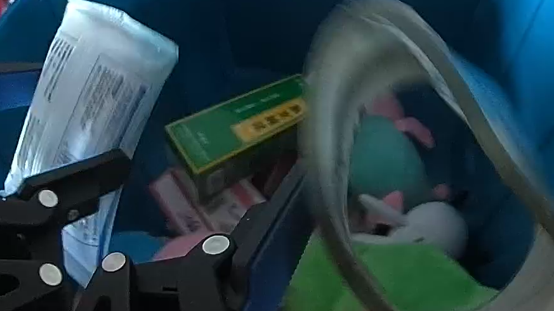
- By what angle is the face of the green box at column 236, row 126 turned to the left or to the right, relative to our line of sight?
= Right by 5 deg
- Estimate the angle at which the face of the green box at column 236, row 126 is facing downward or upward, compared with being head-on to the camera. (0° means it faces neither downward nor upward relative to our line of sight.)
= Up by 40 deg
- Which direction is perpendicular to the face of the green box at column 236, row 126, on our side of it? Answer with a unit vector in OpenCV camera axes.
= x=0.13, y=-0.58, z=-0.80
